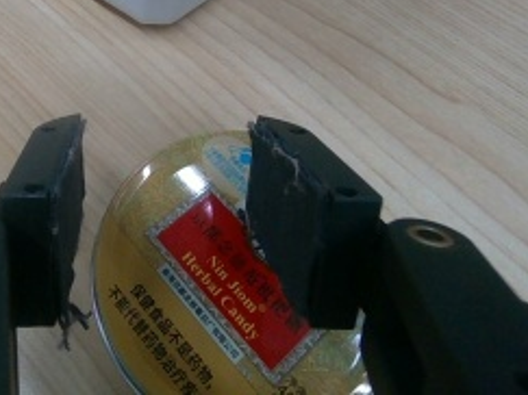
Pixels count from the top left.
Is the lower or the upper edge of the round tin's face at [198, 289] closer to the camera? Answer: lower
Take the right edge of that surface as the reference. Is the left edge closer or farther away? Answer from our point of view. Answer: closer
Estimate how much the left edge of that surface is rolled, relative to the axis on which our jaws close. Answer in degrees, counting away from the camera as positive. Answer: -1
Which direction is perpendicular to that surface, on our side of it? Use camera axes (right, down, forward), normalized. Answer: [0.29, -0.36, -0.89]
